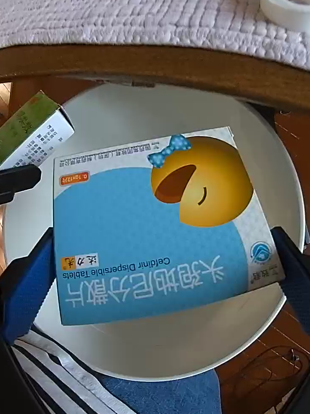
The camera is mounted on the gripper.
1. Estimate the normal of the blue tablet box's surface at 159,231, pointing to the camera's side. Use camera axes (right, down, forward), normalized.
x=-0.06, y=-0.39, z=-0.92
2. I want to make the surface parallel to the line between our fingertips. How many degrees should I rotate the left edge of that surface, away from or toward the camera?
turn it 2 deg toward the camera
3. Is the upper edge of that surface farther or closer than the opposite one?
farther
